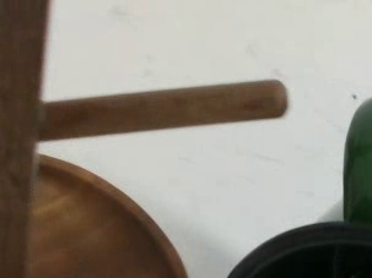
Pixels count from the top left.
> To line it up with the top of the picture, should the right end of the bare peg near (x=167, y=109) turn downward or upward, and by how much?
turn it 6 degrees downward
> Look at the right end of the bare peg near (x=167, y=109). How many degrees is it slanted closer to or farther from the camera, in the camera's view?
12 degrees closer to the camera
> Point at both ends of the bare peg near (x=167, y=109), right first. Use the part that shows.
(x=288, y=96) and (x=36, y=124)
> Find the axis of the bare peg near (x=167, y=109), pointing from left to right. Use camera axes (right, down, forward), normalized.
x=0.97, y=-0.14, z=-0.19
